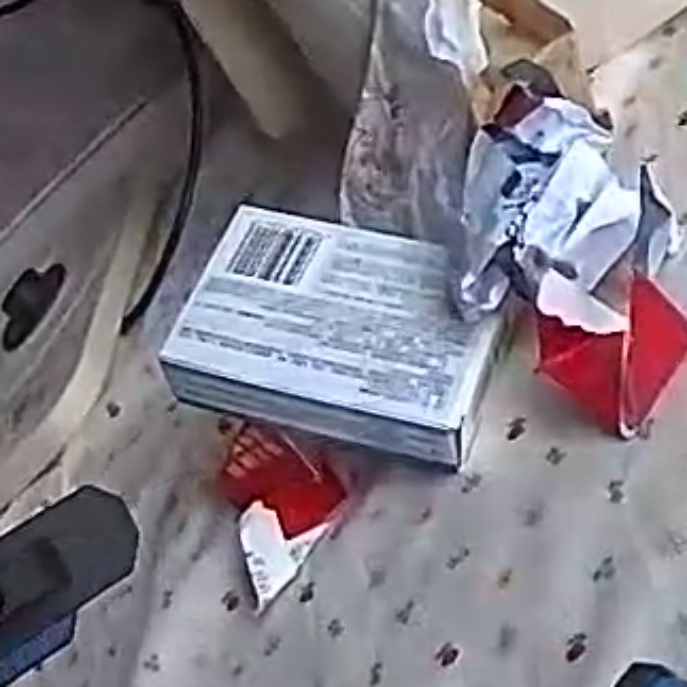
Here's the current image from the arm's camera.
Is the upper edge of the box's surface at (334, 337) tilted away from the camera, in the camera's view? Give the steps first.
Normal (right, down, forward): (-0.22, -0.62, -0.75)
Result: yes

